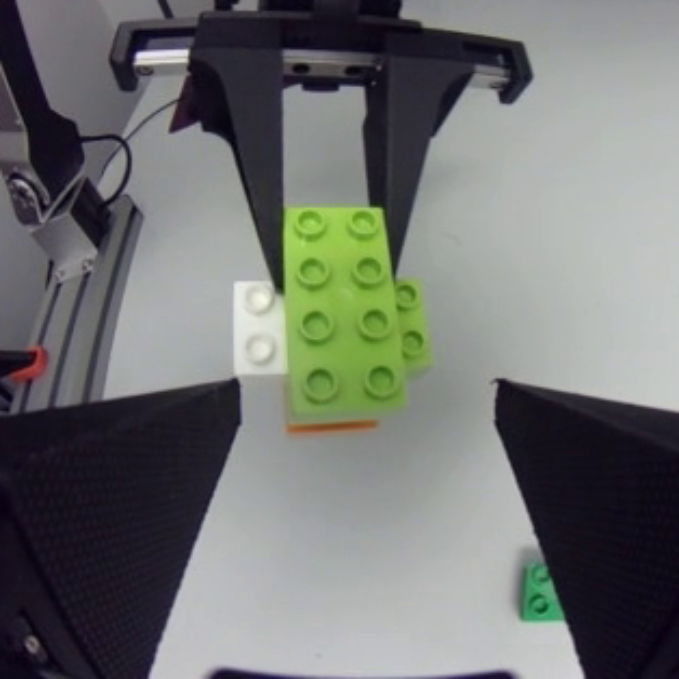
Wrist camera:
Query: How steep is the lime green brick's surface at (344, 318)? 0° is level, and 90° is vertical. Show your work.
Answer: Normal (right, down, forward): (0.11, -0.32, -0.94)
Up: (-0.29, -0.55, -0.78)
Result: 29°
